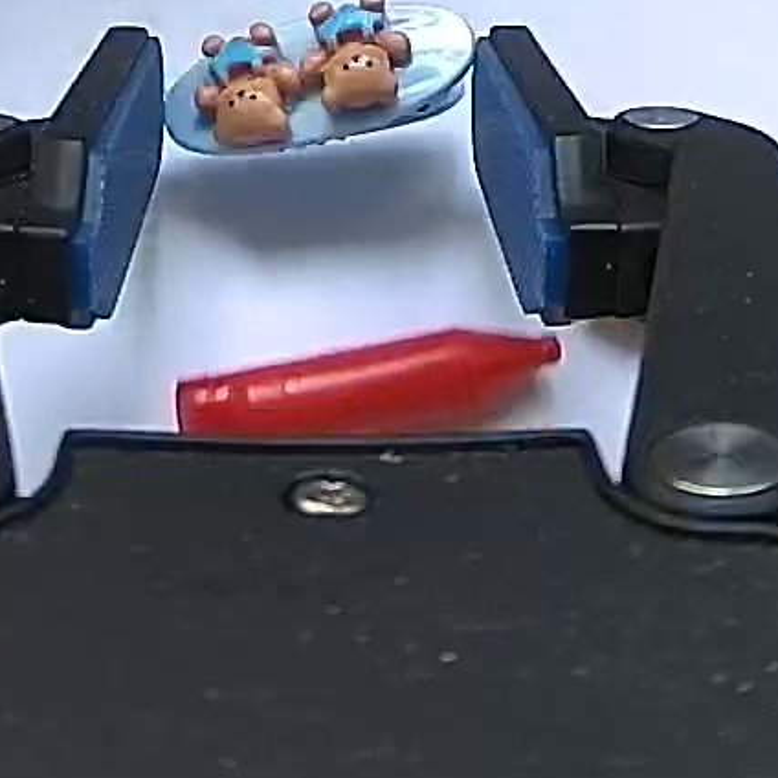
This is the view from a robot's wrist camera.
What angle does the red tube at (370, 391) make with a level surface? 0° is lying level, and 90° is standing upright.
3°.

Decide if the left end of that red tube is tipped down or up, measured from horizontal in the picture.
Down.

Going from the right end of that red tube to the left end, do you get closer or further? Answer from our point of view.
Closer.

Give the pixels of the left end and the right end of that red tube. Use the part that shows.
(176, 413) and (562, 359)

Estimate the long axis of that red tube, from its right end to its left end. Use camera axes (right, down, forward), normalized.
x=-0.96, y=0.14, z=-0.24

